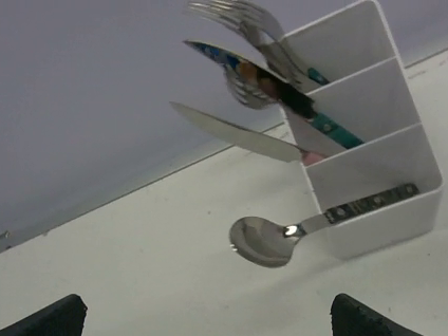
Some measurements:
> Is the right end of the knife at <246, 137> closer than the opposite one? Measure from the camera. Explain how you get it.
Ends: right <323, 166>; left <168, 109>
Axis, left to right (right, down, forward): [0.82, 0.24, 0.52]
Result: No
